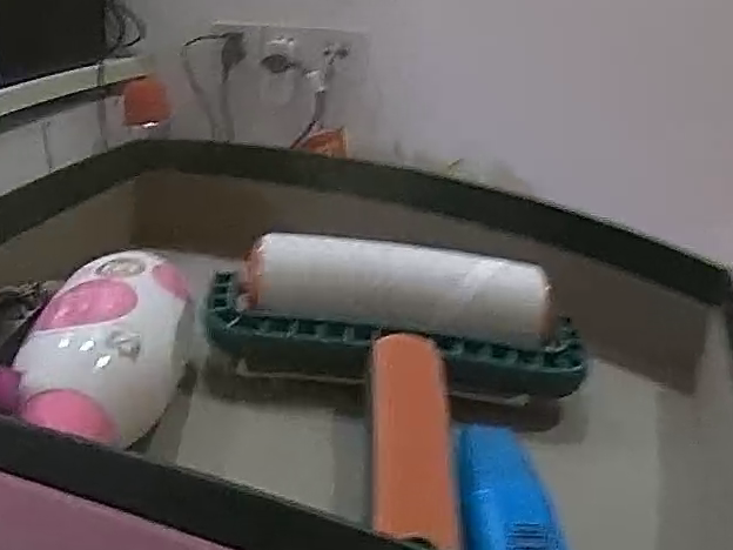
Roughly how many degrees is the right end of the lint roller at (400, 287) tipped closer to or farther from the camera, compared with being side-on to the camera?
farther by 4°
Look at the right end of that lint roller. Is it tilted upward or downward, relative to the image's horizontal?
down
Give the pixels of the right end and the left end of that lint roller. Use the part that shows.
(553, 316) and (245, 270)
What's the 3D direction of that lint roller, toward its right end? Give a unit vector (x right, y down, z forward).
[0.99, 0.11, 0.03]
